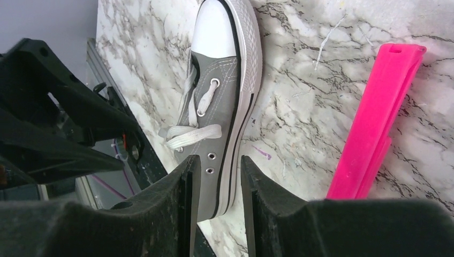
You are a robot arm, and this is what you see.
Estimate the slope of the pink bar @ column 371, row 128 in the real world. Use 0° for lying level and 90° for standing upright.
1 deg

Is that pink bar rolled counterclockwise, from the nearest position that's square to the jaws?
no

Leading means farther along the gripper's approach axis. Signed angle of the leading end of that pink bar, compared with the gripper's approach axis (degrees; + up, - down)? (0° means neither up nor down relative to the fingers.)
61

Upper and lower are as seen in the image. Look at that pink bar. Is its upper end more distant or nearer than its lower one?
nearer

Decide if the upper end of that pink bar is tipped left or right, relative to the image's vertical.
right

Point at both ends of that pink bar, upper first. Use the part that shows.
column 402, row 43 and column 343, row 205

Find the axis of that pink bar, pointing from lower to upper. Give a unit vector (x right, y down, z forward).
x=0.13, y=-0.93, z=-0.34

